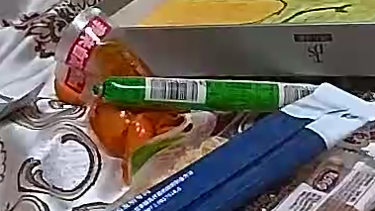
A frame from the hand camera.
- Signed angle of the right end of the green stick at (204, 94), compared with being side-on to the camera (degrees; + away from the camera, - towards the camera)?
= 10
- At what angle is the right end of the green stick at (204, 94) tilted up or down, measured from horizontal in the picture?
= down by 2 degrees
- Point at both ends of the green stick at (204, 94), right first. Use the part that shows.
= (315, 98) and (92, 92)
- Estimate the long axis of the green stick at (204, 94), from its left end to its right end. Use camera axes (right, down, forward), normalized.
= x=0.99, y=0.02, z=0.14
